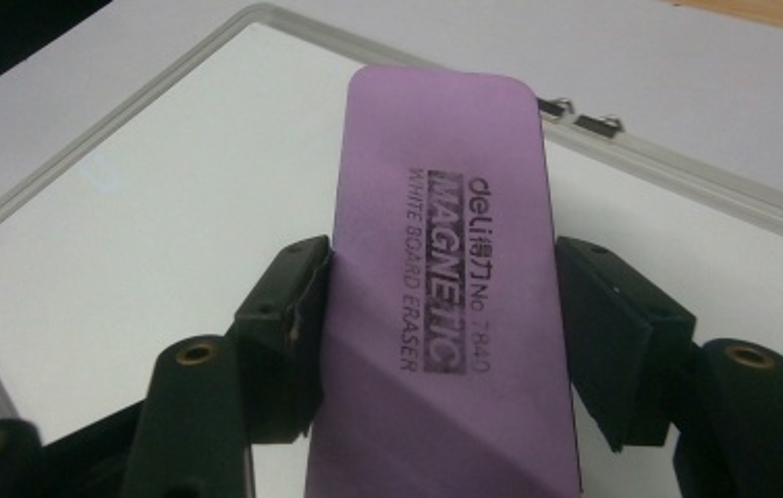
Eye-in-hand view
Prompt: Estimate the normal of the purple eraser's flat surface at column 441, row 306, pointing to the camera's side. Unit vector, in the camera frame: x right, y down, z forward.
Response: (0.02, -0.40, -0.92)

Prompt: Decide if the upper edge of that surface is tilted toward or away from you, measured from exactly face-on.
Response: away

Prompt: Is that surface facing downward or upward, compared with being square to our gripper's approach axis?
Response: up

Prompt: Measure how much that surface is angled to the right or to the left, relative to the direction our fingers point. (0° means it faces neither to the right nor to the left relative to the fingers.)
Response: right by 2°

